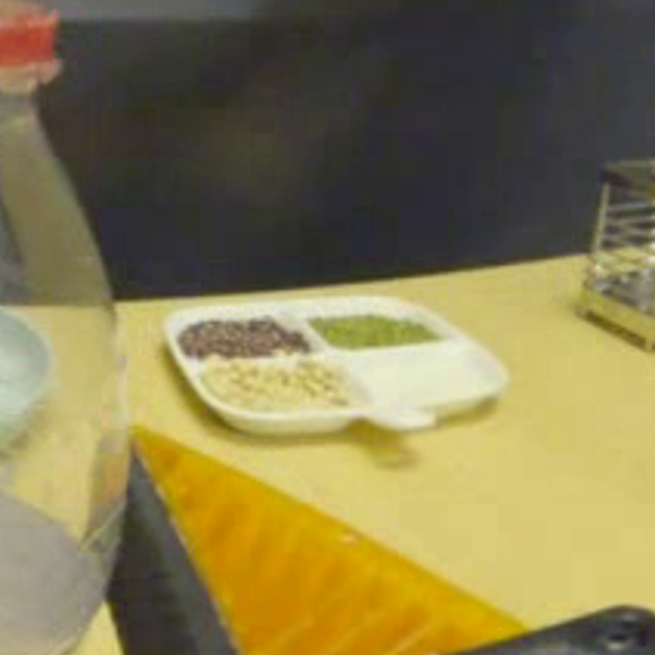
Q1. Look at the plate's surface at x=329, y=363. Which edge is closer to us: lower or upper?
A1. The lower edge

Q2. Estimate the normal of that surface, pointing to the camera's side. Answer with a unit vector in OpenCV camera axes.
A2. x=0.06, y=-0.93, z=-0.35

